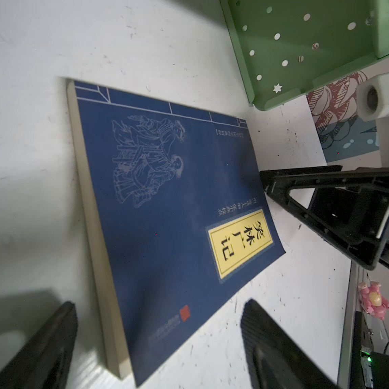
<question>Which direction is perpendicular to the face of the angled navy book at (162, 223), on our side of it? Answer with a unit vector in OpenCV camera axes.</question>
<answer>[0.77, -0.22, -0.60]</answer>
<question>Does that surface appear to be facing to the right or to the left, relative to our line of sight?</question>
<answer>To the right</answer>
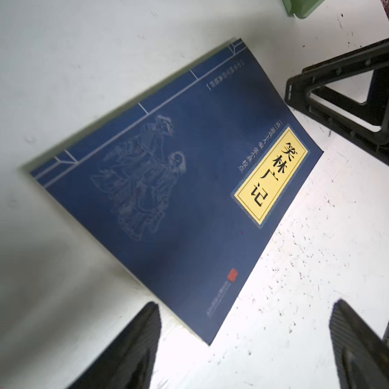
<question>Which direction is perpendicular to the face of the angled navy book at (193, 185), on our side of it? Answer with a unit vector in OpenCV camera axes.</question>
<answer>[0.36, -0.17, -0.92]</answer>
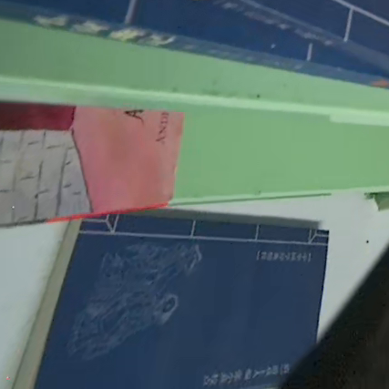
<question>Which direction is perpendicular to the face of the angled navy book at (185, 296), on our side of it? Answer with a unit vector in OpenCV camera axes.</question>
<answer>[0.63, -0.11, -0.77]</answer>
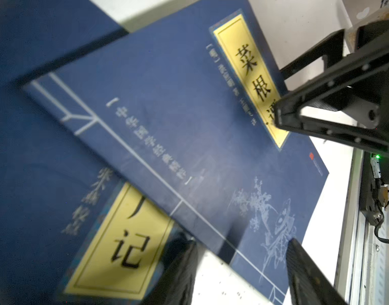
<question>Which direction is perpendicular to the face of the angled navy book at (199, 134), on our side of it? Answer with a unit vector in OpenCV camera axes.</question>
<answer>[0.40, -0.06, -0.91]</answer>
